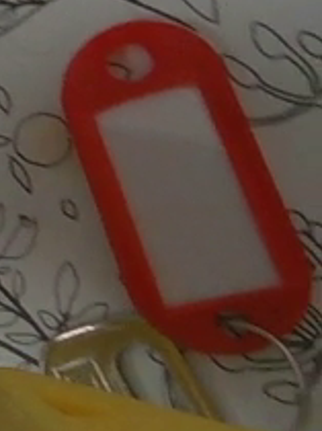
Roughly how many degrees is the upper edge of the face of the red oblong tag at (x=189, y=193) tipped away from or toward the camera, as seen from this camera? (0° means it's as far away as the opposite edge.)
4° away from the camera
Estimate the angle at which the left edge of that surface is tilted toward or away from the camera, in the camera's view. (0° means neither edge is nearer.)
5° away from the camera
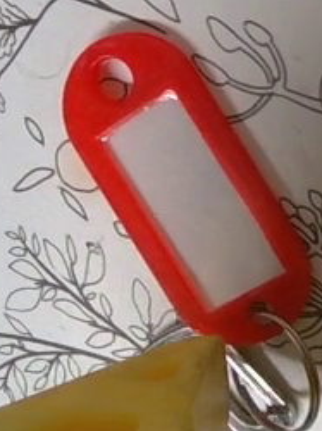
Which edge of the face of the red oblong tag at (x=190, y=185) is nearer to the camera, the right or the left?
the right edge
